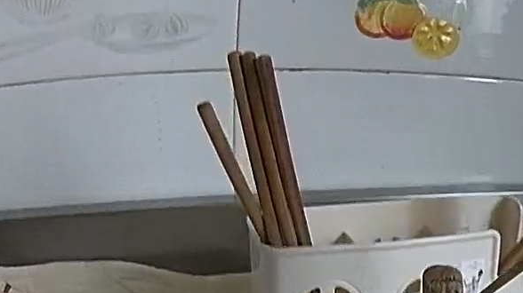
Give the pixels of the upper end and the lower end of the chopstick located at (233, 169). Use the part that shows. (202, 103) and (266, 236)
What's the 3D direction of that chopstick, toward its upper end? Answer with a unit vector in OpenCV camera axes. [-0.34, -0.77, -0.54]
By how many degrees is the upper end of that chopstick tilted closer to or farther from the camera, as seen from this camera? closer by 34 degrees
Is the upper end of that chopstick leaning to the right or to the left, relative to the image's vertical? left
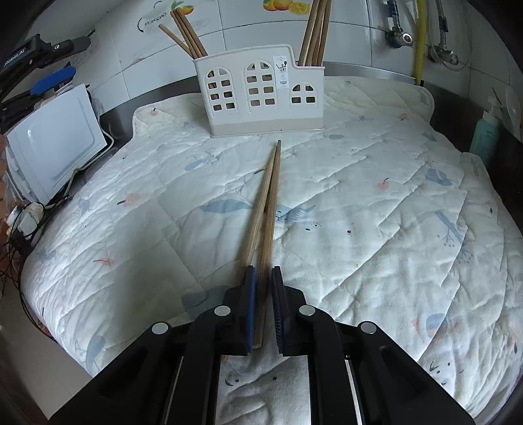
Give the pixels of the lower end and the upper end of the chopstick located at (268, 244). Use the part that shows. (255, 348) and (278, 140)
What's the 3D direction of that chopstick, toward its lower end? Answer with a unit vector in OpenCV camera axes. [-0.11, 0.70, -0.71]
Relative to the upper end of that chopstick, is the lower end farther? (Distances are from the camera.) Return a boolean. false
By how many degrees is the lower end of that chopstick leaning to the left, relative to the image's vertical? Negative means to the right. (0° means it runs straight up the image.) 6
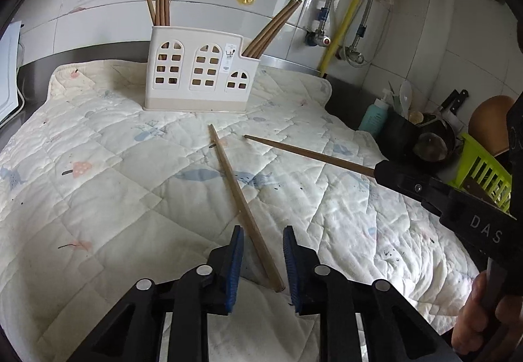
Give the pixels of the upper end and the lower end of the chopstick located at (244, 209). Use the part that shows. (210, 124) and (281, 291)
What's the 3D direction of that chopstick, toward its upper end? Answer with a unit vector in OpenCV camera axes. [-0.36, -0.64, 0.67]
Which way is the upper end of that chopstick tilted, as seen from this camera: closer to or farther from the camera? farther
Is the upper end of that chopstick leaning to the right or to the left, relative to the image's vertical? left
